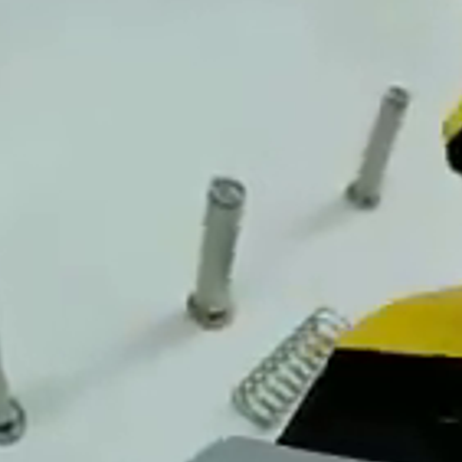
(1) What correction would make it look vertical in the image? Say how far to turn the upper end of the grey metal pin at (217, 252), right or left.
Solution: turn it 8° left
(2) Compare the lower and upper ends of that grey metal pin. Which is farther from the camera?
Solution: lower
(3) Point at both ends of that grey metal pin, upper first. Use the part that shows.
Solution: (229, 178) and (208, 327)
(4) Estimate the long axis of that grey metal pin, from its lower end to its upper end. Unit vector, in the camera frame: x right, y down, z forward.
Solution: x=0.15, y=-0.72, z=-0.68
